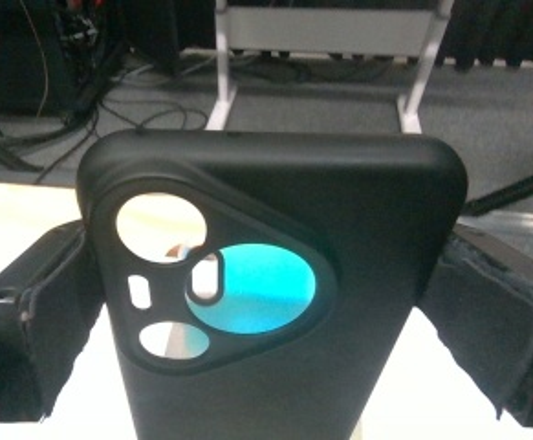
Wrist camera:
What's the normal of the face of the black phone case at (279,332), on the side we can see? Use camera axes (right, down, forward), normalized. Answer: [0.09, 0.50, -0.86]
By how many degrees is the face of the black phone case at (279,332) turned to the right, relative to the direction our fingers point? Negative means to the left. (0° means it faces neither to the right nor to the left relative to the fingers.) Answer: -1
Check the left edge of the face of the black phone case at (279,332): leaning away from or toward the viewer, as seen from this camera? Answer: Toward
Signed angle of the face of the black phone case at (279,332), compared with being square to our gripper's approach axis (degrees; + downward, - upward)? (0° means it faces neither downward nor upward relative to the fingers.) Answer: 12
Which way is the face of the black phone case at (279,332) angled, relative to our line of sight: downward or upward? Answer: Down
